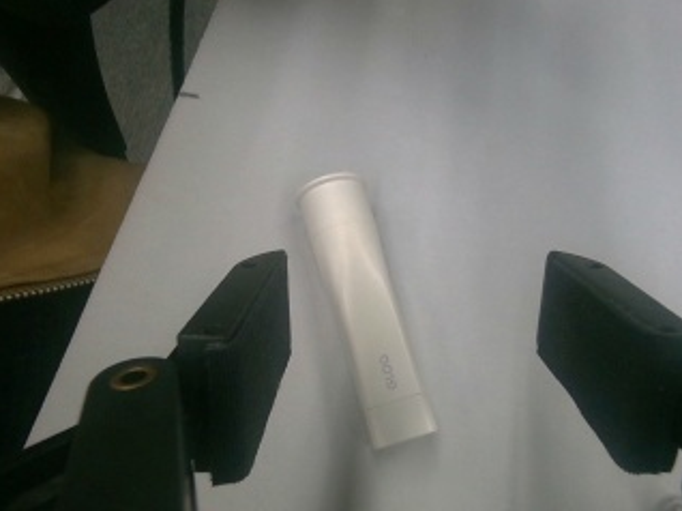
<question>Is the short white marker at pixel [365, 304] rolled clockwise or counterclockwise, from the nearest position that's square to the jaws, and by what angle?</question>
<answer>Counterclockwise by 20 degrees</answer>
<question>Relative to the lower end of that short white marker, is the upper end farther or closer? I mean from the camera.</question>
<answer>Farther</answer>
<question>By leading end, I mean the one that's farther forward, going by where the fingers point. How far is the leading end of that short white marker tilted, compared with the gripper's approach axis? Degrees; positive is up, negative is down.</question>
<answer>54</answer>
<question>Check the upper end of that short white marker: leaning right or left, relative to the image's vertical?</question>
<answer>Left</answer>
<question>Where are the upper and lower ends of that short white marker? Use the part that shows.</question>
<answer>[326, 175] and [406, 441]</answer>
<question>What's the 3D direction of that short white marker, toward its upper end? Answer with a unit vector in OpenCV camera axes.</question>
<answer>[-0.27, -0.92, 0.30]</answer>
